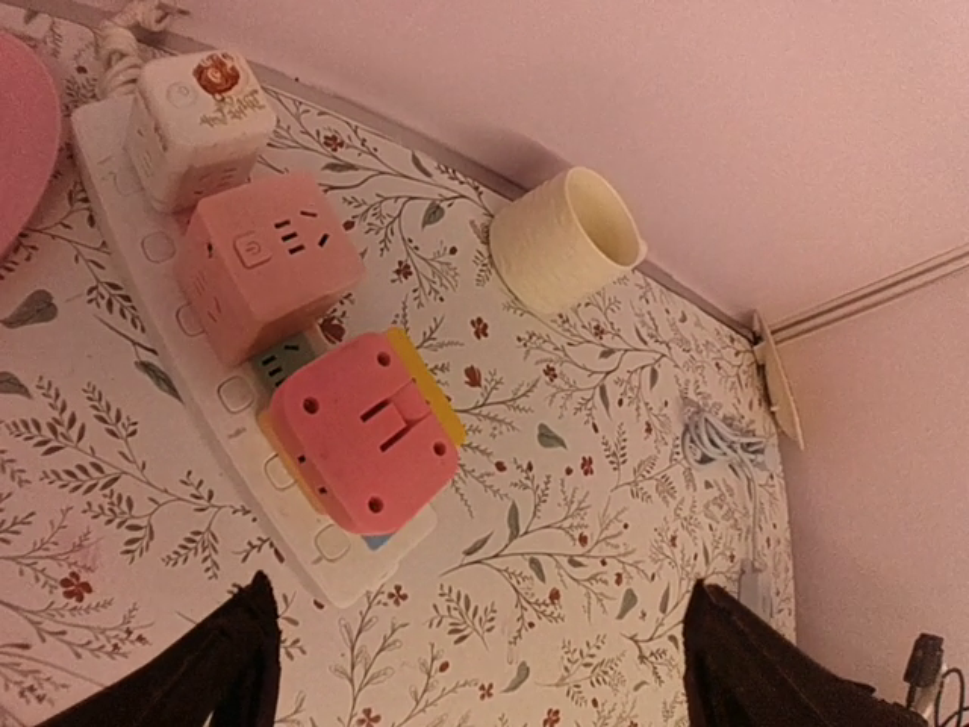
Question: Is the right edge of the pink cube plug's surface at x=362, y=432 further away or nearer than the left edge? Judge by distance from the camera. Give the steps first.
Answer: Normal (right, down, forward): [0.66, -0.30, -0.69]
Result: Further away.

